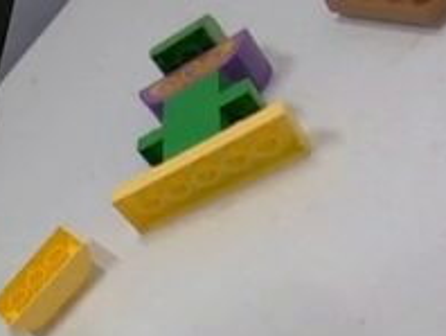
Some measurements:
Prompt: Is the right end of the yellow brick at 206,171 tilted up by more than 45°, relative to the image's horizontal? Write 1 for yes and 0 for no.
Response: 0

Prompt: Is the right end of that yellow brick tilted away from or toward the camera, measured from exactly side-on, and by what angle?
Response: toward by 17°

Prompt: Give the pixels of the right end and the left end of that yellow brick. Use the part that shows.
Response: 301,122 and 119,216

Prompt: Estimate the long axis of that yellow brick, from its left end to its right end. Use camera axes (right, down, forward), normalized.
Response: (0.88, -0.40, -0.27)

